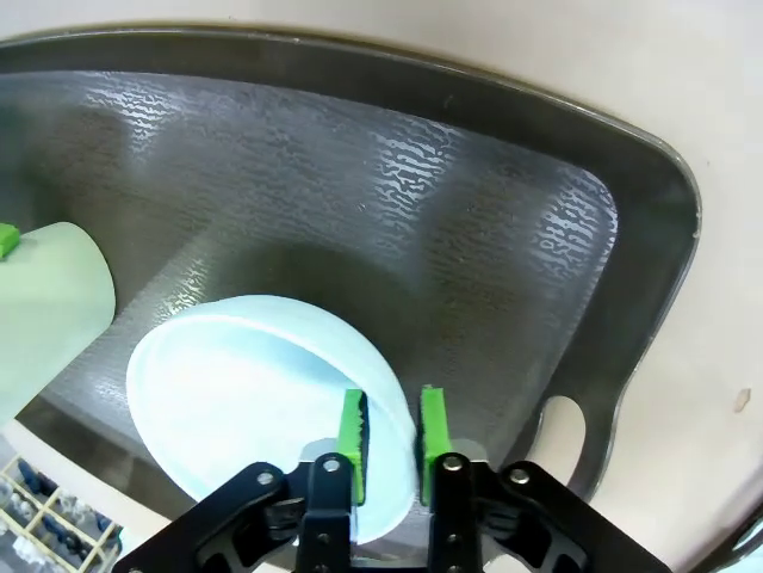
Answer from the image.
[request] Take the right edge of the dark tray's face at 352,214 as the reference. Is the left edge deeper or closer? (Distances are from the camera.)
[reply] deeper
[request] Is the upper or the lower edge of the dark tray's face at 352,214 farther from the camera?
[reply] the lower edge
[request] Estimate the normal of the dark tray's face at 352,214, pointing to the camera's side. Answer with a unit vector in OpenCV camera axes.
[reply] [-0.20, 0.42, -0.89]
